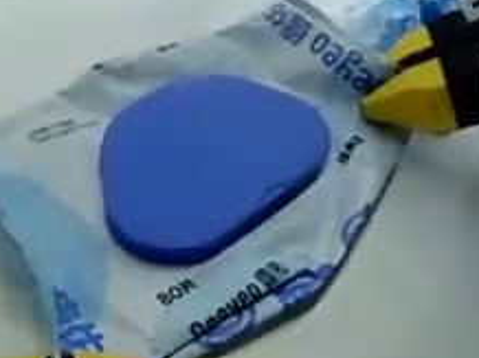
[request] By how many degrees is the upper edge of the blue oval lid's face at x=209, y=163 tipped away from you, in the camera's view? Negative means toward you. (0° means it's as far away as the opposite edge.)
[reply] 39
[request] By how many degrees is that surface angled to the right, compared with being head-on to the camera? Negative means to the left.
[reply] 15
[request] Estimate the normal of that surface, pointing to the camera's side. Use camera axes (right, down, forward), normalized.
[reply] (0.25, -0.60, -0.76)
